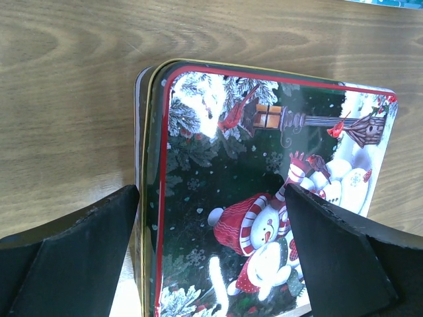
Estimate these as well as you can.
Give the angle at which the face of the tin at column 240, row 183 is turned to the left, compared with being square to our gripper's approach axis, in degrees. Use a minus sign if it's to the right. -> -28
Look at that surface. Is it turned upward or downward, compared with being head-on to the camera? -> Down
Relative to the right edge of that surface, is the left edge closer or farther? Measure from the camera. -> Closer
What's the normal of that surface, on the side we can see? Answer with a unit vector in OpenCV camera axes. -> [0.39, 0.27, -0.88]
